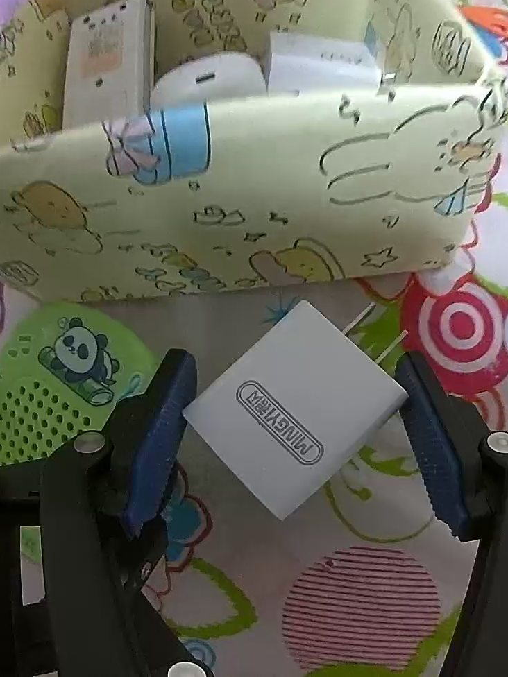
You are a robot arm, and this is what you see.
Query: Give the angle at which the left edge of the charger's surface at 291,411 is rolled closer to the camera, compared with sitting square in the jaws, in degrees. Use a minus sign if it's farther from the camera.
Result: -6
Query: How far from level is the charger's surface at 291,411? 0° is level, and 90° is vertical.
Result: 5 degrees
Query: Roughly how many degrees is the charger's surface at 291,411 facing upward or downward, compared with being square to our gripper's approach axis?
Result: 41 degrees upward
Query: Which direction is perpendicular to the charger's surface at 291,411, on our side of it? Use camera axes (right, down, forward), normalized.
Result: [-0.18, -0.25, -0.95]
